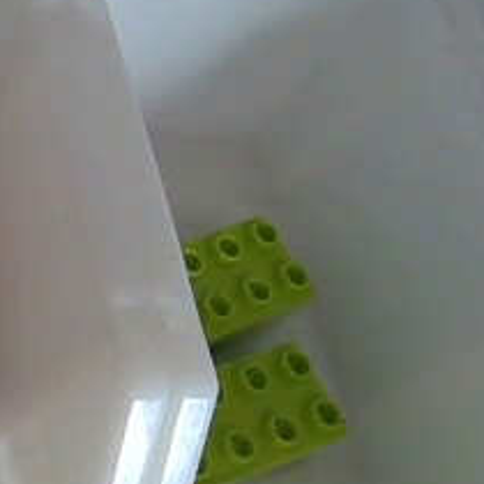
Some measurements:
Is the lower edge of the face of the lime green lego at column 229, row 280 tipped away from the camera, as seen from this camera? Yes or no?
No
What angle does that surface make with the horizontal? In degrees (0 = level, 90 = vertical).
1 degree
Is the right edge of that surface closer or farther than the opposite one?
Farther
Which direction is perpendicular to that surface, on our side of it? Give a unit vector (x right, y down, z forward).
[0.51, -0.53, -0.68]
